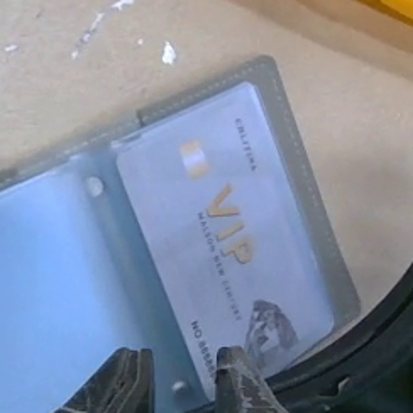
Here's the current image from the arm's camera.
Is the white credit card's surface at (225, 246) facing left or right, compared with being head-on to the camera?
right
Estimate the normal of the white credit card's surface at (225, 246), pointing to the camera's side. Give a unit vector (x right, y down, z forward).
(0.61, -0.05, -0.79)
